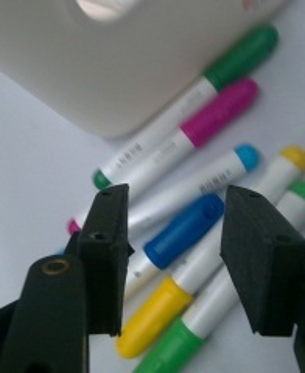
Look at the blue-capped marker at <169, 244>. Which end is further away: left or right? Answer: The left end
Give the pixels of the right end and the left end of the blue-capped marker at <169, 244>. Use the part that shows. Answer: <220, 200> and <117, 290>
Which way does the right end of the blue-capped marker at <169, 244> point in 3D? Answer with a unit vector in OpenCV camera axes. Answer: [0.74, -0.67, -0.09]
